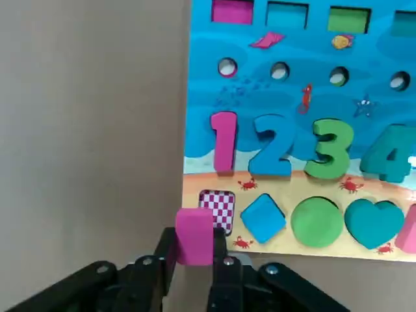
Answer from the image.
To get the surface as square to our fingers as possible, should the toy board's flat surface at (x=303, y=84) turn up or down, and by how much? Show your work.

Normal (right, down, forward): [-0.01, 0.18, -0.98]
Fingers: [0.02, -0.11, 0.99]
Result: Turn it up by 4°

